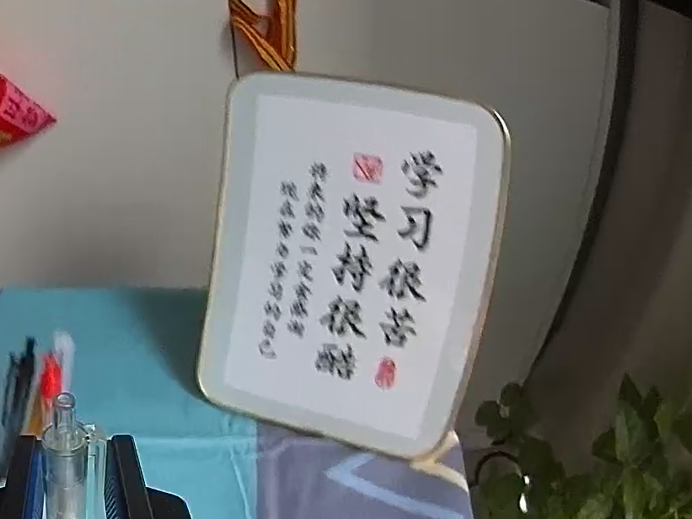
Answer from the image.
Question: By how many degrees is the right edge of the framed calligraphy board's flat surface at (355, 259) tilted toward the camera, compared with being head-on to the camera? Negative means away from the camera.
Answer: 3

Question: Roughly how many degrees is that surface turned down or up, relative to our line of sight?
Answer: down by 7 degrees

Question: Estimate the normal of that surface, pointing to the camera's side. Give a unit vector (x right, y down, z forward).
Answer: [-0.08, 0.11, -0.99]

